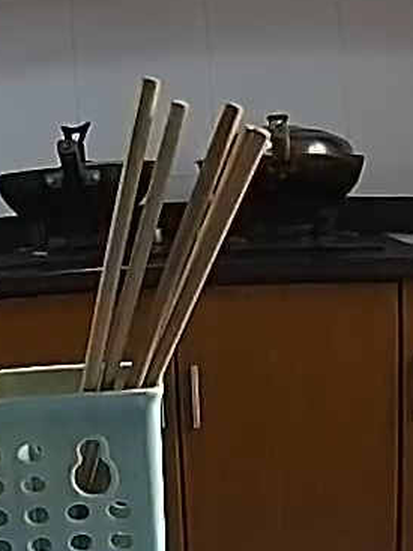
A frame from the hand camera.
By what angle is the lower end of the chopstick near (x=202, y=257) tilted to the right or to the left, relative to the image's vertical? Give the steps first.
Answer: Ends: lower (x=146, y=388); upper (x=259, y=128)
Result: to the left by 23 degrees
